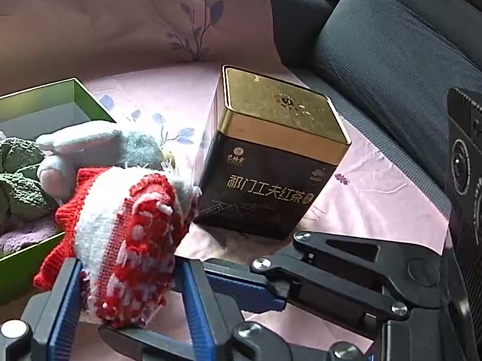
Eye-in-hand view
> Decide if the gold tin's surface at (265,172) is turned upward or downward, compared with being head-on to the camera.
down
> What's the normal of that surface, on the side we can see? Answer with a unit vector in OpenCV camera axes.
(0.04, 0.68, -0.73)
